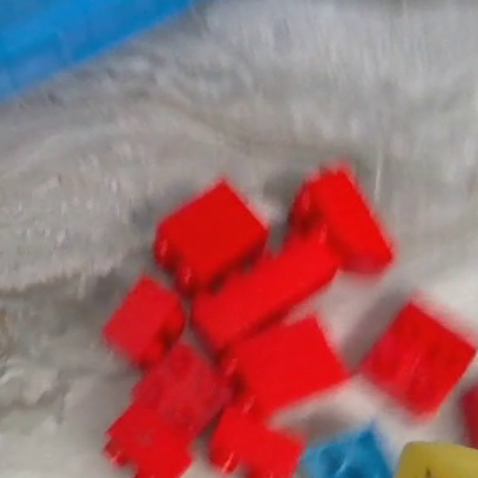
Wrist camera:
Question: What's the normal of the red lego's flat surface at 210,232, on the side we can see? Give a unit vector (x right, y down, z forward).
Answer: x=0.11, y=-0.35, z=-0.93

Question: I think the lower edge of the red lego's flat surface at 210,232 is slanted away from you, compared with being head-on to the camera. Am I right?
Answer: No.

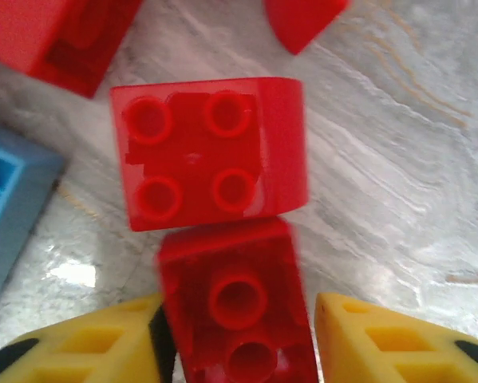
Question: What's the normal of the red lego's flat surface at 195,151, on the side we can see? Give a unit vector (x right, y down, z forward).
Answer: x=0.13, y=0.16, z=-0.98

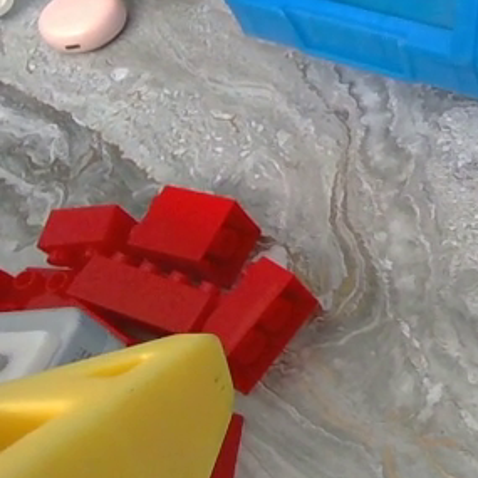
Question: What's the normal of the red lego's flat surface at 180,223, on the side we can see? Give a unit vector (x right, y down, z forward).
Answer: x=-0.42, y=-0.43, z=-0.80

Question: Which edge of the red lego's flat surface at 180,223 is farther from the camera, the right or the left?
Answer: The left edge.

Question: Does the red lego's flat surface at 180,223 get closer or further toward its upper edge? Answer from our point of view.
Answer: Further.

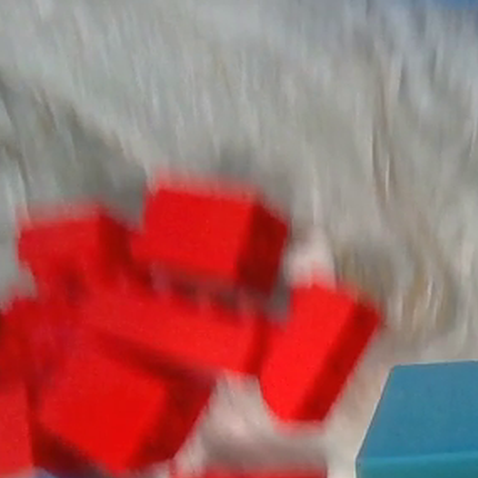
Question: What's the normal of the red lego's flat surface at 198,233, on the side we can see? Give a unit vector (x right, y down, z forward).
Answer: x=-0.43, y=-0.24, z=-0.87

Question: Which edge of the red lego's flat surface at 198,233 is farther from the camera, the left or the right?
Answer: The left edge.

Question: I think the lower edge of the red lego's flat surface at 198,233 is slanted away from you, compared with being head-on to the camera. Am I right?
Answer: No.

